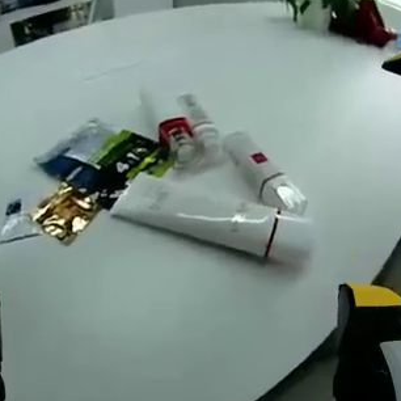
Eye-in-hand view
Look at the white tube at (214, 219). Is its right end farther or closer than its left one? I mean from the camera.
Closer
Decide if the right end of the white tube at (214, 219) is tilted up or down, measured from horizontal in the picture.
Down
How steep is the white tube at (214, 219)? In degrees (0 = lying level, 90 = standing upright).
7 deg
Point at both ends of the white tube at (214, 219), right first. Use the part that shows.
(313, 243) and (116, 190)
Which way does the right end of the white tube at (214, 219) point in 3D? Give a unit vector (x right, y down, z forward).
x=0.91, y=0.23, z=-0.34
